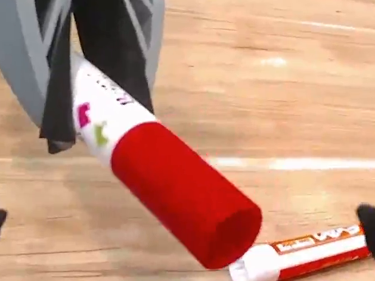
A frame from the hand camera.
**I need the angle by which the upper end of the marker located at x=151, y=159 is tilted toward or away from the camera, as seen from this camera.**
away by 42°

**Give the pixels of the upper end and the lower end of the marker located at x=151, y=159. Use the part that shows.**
x=59, y=66 and x=245, y=253

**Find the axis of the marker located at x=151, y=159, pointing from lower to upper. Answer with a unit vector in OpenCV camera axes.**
x=-0.59, y=-0.52, z=0.62

